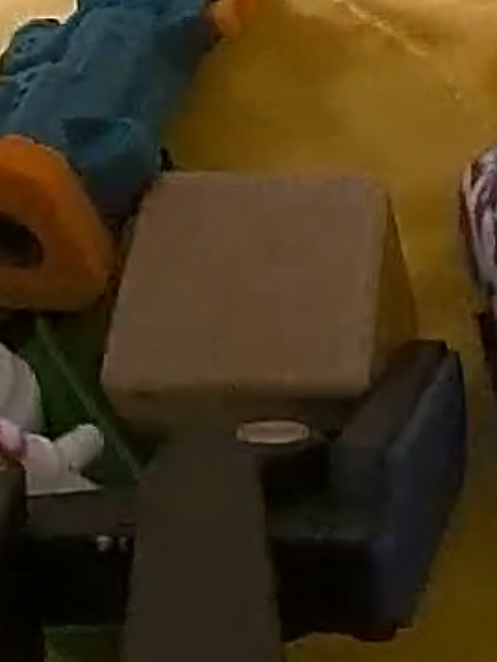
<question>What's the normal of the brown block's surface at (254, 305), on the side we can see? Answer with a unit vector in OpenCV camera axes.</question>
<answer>(-0.37, -0.67, -0.65)</answer>
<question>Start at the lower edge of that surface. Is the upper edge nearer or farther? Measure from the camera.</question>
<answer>farther</answer>
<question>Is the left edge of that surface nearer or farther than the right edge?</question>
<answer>farther</answer>
